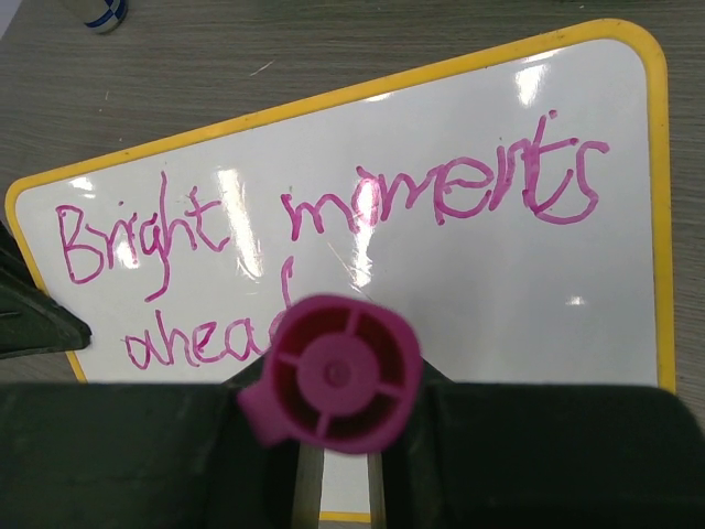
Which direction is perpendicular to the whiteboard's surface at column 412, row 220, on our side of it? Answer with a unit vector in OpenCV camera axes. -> [-0.26, 0.30, -0.92]
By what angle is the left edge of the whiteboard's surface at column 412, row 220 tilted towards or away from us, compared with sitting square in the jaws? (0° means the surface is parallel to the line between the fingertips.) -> Away from us by 15°.
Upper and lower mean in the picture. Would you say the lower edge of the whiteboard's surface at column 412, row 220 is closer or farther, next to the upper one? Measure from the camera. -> Farther.
